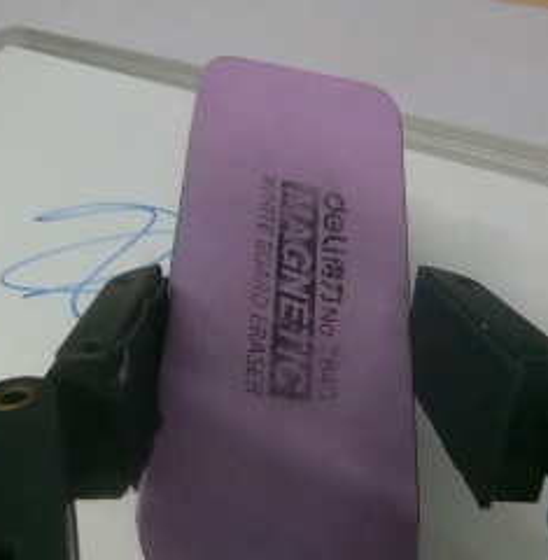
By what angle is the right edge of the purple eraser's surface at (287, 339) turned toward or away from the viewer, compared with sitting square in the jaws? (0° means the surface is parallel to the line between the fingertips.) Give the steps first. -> Normal (right, down, forward): x=0.13, y=-0.33, z=-0.93
Line between the fingertips: x=1.00, y=0.01, z=0.08
Result: 3° away
